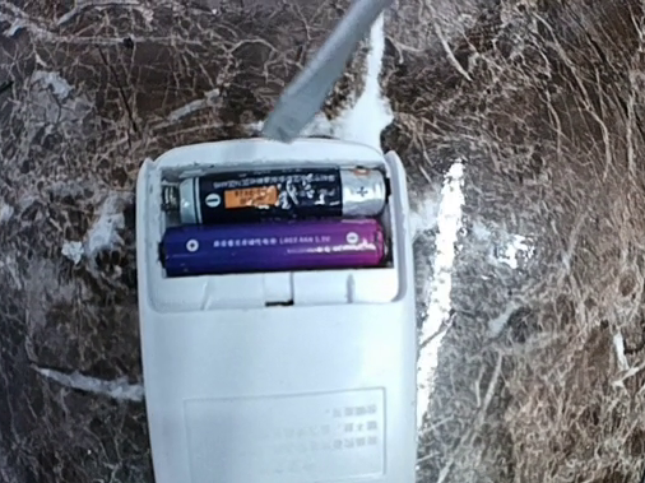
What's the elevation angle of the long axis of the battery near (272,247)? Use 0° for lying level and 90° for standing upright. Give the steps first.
Ends: left (159,254); right (385,243)
Axis, right to left (right, down, forward): (-0.99, 0.04, -0.16)
Up: (0.10, -0.15, -0.98)
Result: 3 deg

